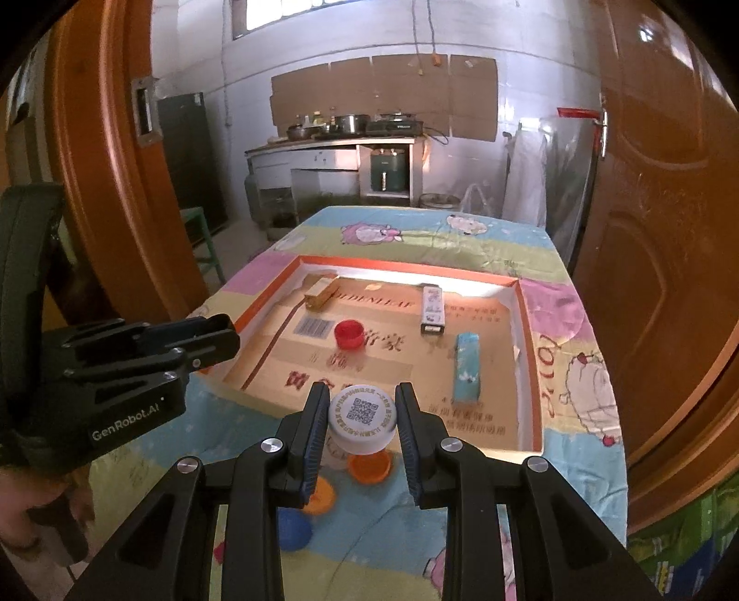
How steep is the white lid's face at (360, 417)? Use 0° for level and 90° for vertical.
5 deg

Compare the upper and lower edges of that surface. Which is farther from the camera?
upper

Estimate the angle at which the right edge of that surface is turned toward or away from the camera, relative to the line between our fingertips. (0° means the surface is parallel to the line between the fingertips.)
0 deg

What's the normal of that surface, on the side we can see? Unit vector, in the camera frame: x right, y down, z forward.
x=0.01, y=-0.77, z=-0.64

